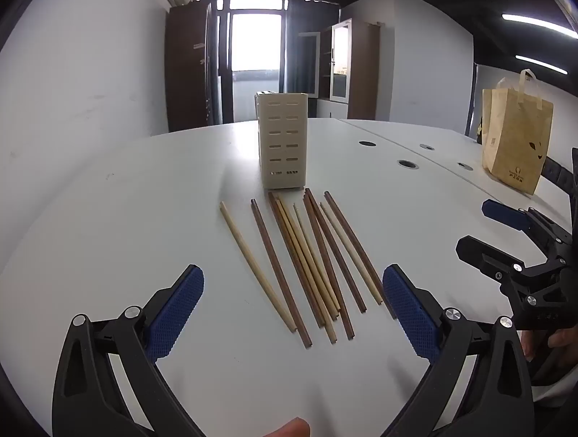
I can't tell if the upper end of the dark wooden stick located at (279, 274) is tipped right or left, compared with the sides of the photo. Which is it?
Left.
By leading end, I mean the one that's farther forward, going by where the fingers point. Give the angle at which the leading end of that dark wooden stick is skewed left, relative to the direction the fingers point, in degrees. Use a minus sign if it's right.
19
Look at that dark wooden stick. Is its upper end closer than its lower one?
No.
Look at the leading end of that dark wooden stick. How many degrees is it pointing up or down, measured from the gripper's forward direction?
16 degrees up.
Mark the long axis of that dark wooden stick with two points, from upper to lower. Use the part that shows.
(252, 199) and (309, 347)
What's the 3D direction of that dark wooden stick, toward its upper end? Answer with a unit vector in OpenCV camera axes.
x=-0.30, y=-0.55, z=0.78
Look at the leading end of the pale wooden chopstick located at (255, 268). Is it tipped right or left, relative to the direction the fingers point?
Left.
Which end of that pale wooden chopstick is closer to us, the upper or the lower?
The lower end.
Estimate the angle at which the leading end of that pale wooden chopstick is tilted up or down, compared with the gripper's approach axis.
17 degrees up.
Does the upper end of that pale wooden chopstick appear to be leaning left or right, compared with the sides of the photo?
Left.
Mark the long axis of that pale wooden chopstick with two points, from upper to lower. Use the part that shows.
(220, 202) and (294, 331)
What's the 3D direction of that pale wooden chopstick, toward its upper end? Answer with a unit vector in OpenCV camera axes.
x=-0.48, y=-0.51, z=0.71
